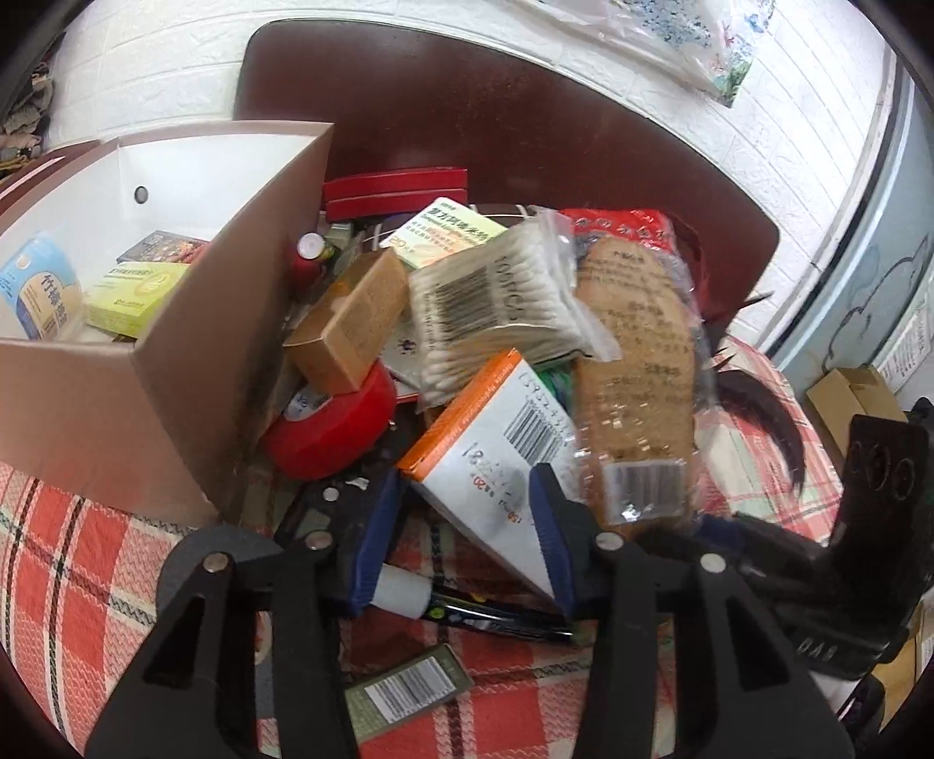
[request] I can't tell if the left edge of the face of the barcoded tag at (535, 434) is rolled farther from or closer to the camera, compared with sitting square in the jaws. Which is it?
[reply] closer to the camera
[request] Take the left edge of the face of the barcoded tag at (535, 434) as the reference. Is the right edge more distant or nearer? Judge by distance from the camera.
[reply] more distant
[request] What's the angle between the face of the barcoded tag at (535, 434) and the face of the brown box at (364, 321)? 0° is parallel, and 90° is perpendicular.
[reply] 39 degrees
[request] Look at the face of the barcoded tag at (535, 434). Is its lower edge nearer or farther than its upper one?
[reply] nearer
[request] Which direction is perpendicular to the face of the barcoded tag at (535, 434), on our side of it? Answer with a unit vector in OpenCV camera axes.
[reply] (0.48, -0.28, -0.83)
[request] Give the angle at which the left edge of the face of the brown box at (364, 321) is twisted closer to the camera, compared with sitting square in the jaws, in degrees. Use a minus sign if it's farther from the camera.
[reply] 67
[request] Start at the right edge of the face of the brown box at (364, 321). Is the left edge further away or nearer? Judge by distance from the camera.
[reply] nearer
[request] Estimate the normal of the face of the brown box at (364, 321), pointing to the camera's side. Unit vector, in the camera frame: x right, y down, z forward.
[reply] (0.93, -0.13, -0.35)
